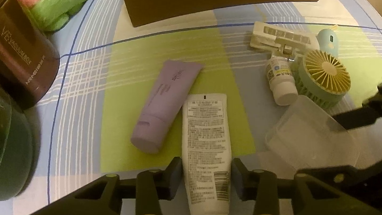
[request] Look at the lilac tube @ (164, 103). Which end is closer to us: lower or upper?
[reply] The lower end.
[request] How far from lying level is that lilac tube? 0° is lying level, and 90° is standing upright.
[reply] 12°.
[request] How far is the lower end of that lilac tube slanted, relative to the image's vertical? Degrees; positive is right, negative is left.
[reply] -27
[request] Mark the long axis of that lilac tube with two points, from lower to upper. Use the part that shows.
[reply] (141, 150) and (188, 56)
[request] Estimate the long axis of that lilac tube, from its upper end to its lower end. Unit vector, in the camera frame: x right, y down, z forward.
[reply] [-0.30, 0.75, -0.59]
